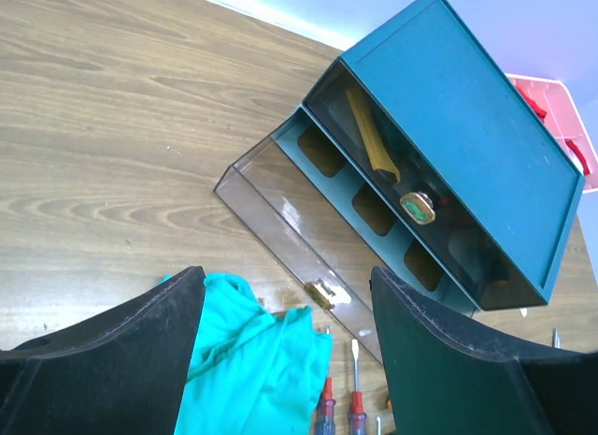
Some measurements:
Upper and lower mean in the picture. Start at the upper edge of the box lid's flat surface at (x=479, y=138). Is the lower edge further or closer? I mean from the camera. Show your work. Normal (right, down, forward): x=0.46, y=-0.30, z=-0.83
Result: closer
